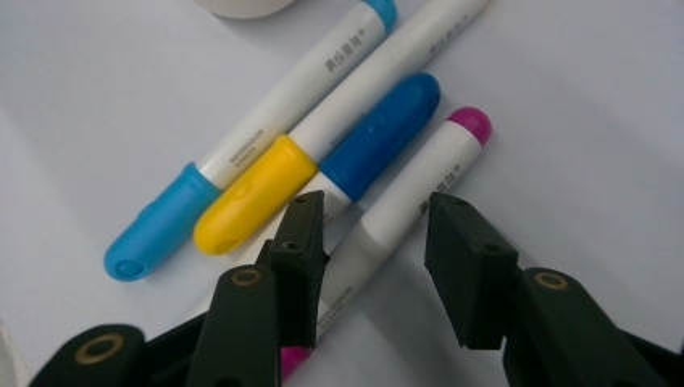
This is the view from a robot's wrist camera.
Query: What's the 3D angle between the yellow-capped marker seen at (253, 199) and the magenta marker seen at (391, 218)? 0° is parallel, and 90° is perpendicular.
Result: 5°
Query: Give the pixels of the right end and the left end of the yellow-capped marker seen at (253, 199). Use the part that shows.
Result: (302, 150) and (200, 250)
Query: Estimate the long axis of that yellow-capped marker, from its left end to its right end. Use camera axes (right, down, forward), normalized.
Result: (0.71, -0.70, 0.01)
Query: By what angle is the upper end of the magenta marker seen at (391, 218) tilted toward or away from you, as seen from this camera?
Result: 4° away from me
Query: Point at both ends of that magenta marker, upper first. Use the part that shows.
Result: (481, 112) and (303, 322)
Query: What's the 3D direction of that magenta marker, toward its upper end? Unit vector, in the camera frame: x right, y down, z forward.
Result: (0.65, -0.76, 0.03)
